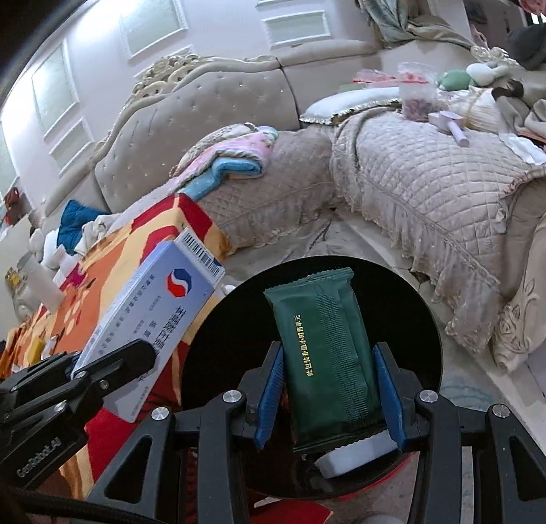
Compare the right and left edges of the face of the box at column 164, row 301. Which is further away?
the right edge
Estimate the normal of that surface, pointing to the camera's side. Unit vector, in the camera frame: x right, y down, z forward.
x=0.68, y=-0.12, z=-0.72
